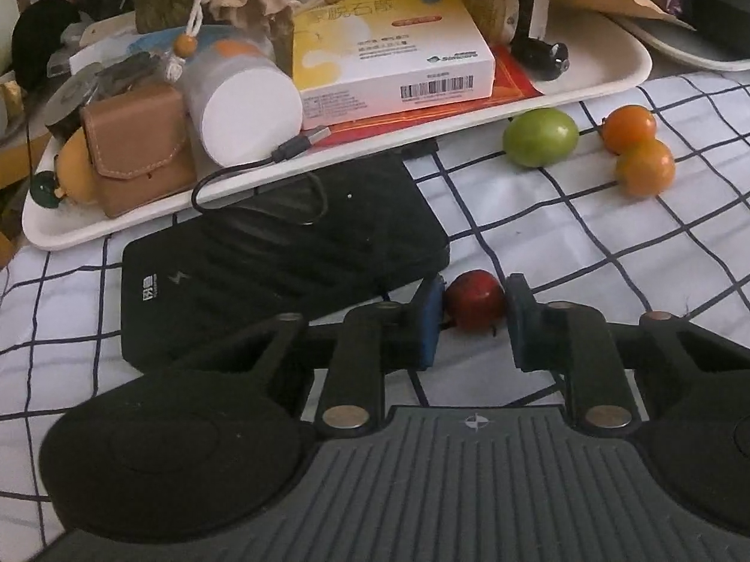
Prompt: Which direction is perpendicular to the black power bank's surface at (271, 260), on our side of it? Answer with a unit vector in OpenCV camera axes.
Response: x=-0.09, y=-0.49, z=-0.87

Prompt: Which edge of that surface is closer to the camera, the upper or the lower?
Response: lower

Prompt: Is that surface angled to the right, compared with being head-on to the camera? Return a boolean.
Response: false

